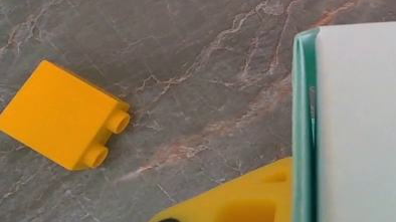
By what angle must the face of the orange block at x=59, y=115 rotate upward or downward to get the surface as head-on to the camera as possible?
turn it 6° down

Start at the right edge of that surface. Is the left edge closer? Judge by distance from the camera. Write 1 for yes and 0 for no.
0

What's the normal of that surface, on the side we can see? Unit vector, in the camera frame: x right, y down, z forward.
x=-0.20, y=-0.09, z=-0.98

